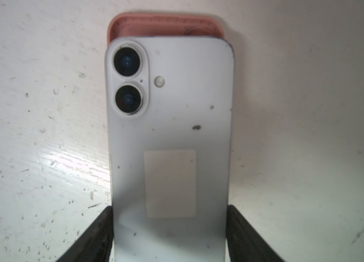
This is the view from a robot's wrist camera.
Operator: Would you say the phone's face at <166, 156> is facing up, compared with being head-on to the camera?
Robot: nope
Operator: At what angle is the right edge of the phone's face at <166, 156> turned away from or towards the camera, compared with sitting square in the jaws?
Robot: away from the camera by 2 degrees
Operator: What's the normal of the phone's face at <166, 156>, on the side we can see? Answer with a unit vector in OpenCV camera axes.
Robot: [0.12, 0.13, -0.98]
